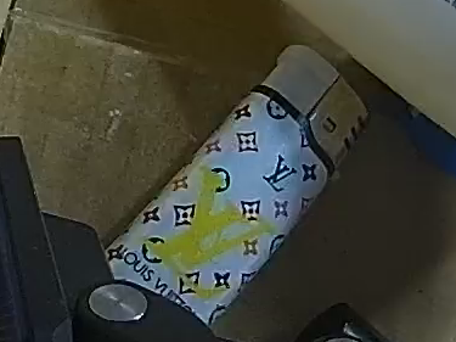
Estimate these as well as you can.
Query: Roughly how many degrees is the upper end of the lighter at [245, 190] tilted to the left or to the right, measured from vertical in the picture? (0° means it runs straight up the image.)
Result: to the right by 39 degrees
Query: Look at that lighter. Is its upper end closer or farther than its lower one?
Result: farther
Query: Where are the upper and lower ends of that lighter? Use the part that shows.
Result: [338, 69] and [144, 305]
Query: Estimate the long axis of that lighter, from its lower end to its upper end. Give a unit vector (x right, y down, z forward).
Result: x=0.59, y=-0.69, z=0.42
